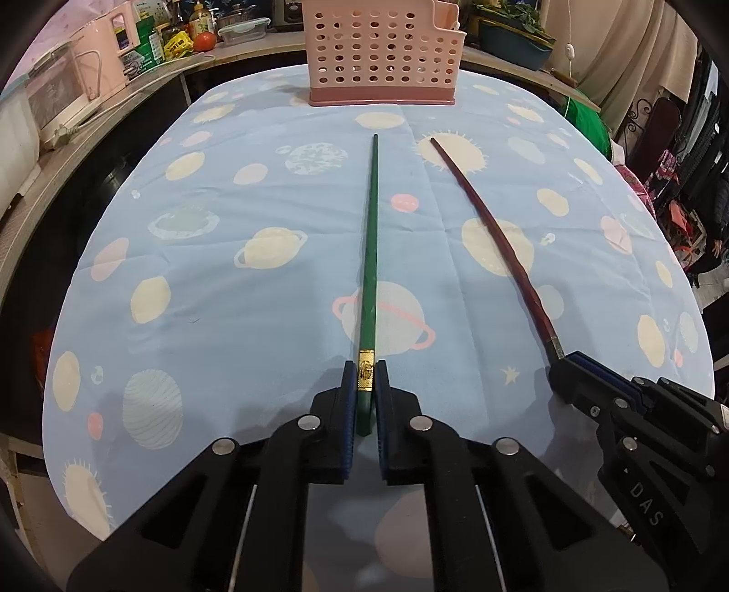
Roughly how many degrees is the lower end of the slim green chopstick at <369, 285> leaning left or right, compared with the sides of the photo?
left by 3°
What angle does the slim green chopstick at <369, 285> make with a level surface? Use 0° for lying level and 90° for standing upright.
1°
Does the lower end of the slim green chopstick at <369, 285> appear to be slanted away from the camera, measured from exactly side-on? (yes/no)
no
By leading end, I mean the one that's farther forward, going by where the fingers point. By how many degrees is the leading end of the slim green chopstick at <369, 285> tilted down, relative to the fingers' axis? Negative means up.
-45
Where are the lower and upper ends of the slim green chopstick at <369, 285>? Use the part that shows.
<362, 436> and <375, 134>
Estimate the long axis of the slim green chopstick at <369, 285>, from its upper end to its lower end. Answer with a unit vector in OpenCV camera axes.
[-0.05, 0.86, -0.50]
